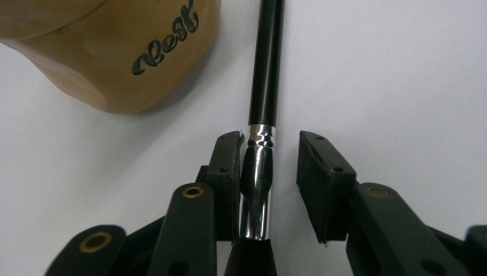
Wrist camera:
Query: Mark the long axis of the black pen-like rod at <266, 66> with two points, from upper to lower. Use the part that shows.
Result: <271, 0> and <262, 125>
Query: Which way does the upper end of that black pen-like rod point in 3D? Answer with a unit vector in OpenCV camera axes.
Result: [0.09, -0.98, 0.17]
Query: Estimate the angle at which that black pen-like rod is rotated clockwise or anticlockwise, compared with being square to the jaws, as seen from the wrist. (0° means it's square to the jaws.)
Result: 5° clockwise
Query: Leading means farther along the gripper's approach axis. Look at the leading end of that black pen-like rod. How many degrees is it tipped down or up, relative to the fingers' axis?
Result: 63° up
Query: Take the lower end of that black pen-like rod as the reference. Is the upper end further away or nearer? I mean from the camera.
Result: further away
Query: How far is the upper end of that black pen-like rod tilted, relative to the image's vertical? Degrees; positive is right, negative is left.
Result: 4
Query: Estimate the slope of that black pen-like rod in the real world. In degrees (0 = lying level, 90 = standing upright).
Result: 1°
